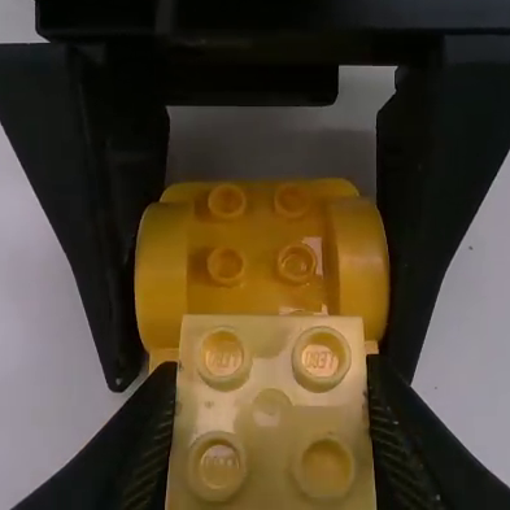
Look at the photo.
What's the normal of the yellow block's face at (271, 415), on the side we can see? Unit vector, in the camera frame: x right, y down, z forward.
[-0.05, -0.30, -0.95]
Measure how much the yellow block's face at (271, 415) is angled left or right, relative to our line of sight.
1° left.
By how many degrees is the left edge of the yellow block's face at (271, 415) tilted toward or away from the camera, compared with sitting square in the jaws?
1° away.
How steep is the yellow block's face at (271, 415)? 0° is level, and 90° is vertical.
5°.
